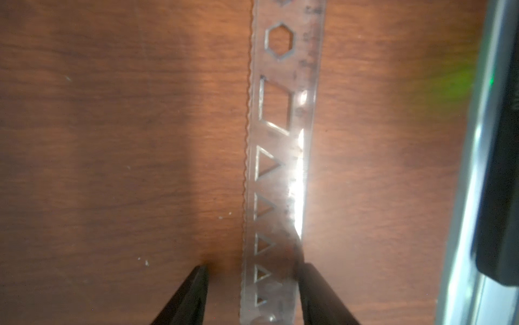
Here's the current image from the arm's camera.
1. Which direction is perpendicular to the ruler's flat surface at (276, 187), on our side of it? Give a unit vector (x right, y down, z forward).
(0.04, 0.12, -0.99)
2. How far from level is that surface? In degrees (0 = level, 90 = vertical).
2°
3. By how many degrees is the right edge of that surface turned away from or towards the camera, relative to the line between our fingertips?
away from the camera by 1°
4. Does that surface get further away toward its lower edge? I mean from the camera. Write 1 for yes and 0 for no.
1
